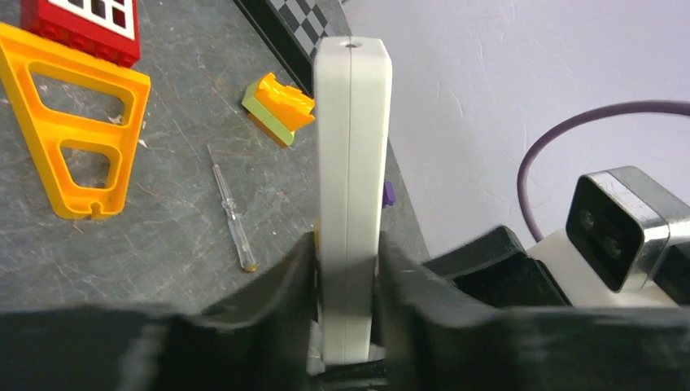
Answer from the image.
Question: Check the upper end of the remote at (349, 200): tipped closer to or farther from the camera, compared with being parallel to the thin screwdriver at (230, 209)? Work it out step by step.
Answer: Ends: upper (357, 36); lower (342, 366)
Axis, lower to upper (right, down, forward): [0.03, -0.88, -0.48]
Other ends: upper (208, 145); lower (251, 272)
Other axis, lower to upper: [-0.32, -0.95, 0.01]
Result: closer

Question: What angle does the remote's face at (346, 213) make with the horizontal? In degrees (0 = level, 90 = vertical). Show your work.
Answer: Normal (right, down, forward): [0.00, 0.48, -0.88]
Up: [0.82, -0.30, -0.48]
Result: 74 deg

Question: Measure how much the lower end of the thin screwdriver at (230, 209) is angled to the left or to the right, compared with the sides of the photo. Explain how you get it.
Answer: Ends: lower (251, 272); upper (208, 145)
Result: right by 19 deg

